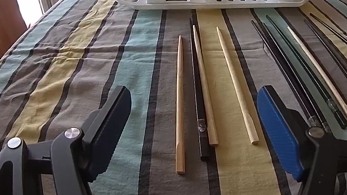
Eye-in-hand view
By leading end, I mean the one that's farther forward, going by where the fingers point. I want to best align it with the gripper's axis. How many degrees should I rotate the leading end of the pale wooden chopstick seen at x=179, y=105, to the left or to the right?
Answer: turn it 2° to the right
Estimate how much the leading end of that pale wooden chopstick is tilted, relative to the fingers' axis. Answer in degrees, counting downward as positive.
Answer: -14
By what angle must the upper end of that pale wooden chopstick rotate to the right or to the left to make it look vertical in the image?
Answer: 0°
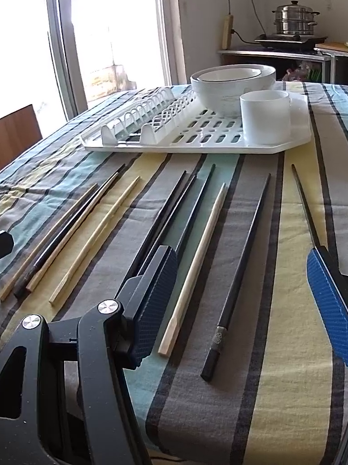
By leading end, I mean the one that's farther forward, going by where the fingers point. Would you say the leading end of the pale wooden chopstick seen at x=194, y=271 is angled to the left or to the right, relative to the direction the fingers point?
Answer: to the right
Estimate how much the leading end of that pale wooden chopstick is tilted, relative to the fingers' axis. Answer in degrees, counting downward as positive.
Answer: -19
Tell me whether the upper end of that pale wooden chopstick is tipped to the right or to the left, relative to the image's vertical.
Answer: to the right
